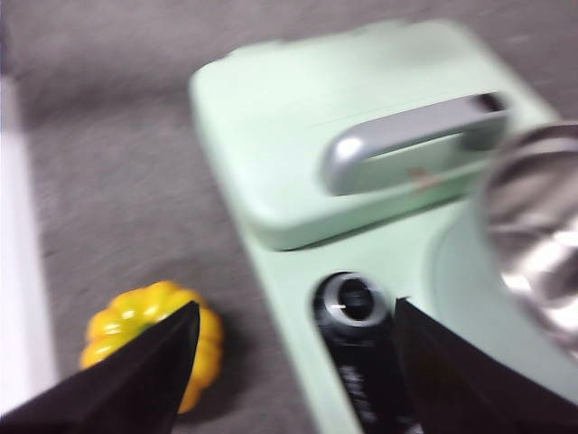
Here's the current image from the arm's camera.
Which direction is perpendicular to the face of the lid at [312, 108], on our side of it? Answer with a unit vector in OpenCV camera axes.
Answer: x=0.04, y=-0.52, z=-0.85
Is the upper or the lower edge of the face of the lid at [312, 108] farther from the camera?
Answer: The upper edge
